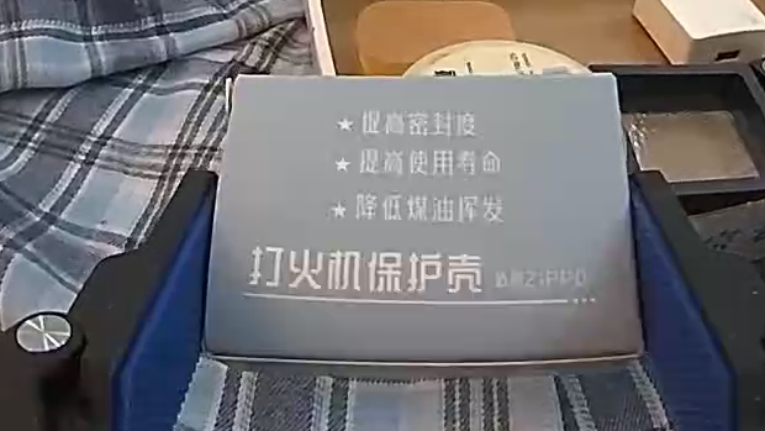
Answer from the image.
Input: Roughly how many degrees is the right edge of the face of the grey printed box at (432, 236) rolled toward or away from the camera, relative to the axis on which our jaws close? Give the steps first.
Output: Normal (right, down, forward): [-0.04, -0.27, -0.96]
Line between the fingertips: [1.00, 0.01, -0.04]
Result: 0 deg.
